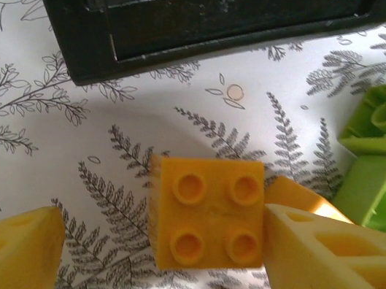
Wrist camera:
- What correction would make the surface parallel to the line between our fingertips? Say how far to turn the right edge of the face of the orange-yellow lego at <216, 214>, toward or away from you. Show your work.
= Normal (right, down, forward): [0.20, 0.01, -0.98]
Line between the fingertips: [0.99, -0.02, 0.12]
Result: turn it 5° toward me
